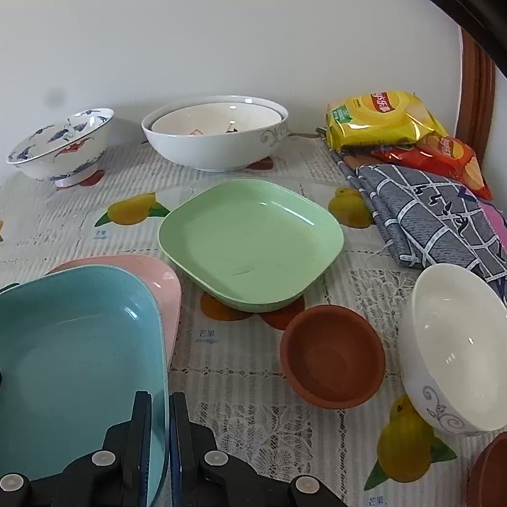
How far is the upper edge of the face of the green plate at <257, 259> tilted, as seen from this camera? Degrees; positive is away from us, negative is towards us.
44
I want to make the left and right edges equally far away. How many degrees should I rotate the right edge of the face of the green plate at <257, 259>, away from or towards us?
turn it 4 deg towards us
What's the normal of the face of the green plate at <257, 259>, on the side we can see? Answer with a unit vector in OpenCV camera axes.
[0.04, -0.71, -0.71]
